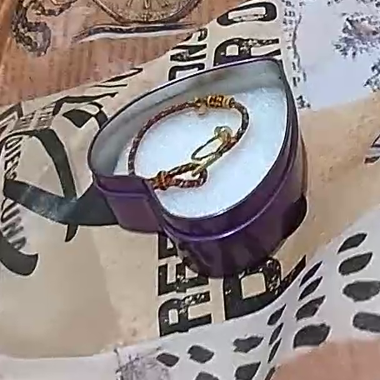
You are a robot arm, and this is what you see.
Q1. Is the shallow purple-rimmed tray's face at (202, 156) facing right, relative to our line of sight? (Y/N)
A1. N

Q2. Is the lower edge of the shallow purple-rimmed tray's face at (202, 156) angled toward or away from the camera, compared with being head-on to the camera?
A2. Toward.

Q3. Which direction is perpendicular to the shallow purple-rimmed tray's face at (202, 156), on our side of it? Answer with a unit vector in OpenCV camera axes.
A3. [-0.33, -0.67, -0.67]

